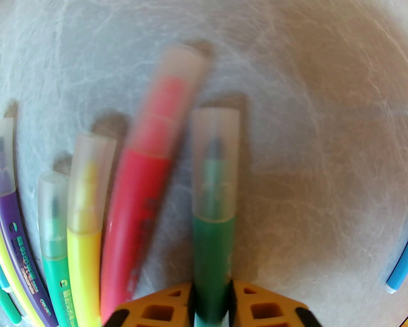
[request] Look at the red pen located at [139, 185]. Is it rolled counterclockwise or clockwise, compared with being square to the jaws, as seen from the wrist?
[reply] CW
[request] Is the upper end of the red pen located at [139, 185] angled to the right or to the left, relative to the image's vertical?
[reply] Right
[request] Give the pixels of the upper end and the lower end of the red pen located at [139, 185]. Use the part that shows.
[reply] [188, 46] and [112, 326]
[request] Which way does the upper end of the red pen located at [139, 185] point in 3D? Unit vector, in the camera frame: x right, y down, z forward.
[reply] (0.31, -0.95, -0.01)
